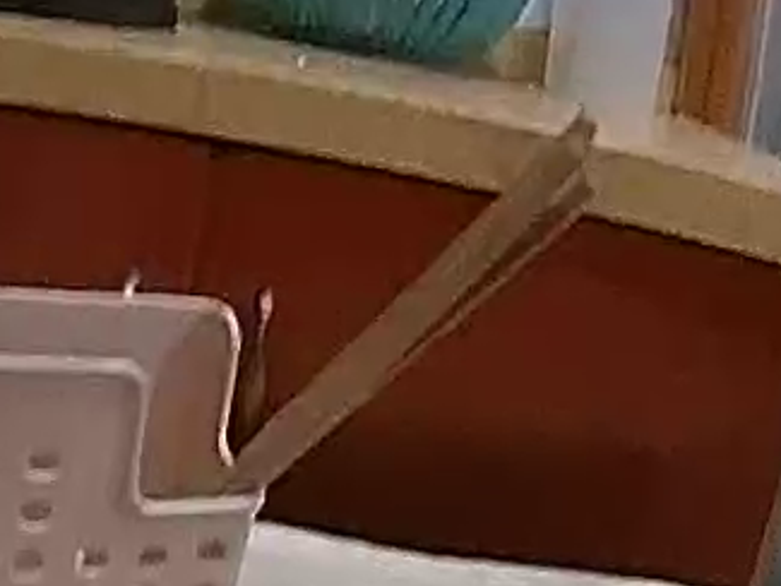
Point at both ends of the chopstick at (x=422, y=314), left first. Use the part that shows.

(x=231, y=488) and (x=606, y=137)

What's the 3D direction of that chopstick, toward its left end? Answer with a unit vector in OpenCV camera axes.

x=-0.71, y=0.65, z=0.26

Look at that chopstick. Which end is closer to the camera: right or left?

The right end

